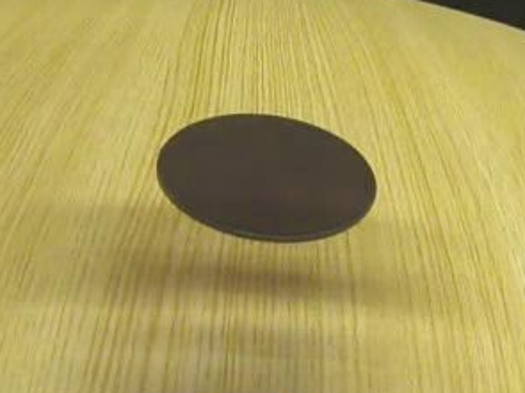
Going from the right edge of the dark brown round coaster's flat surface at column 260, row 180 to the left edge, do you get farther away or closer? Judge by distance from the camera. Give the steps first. Normal (right, down, forward): [0.10, -0.73, -0.67]
Result: Closer.
